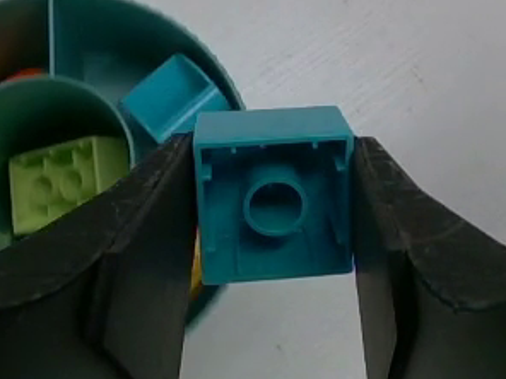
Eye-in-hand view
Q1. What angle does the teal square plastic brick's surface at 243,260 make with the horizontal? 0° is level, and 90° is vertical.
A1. 13 deg

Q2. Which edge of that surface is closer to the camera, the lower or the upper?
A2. Upper

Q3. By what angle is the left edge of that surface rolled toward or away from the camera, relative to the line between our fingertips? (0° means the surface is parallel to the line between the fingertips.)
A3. 6 deg toward

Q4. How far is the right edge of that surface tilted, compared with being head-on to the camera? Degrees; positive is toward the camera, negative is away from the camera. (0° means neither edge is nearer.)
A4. -1

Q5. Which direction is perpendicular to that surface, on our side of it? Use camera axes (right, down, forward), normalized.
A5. [0.03, 0.08, -1.00]

